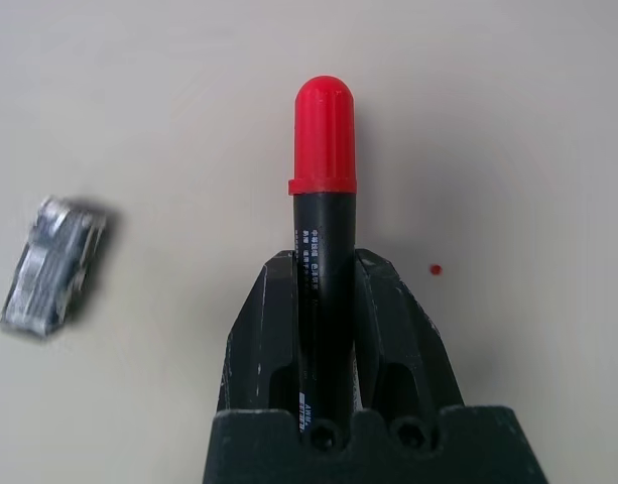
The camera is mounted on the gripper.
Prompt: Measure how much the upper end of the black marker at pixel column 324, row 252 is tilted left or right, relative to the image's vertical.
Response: 0°

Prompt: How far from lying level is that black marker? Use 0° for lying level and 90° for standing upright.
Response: 3°

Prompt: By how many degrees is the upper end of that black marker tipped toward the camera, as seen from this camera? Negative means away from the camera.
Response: 0

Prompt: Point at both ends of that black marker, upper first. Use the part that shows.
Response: column 323, row 76 and column 324, row 431

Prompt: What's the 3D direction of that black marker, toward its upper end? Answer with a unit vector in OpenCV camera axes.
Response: (0.00, -1.00, 0.02)

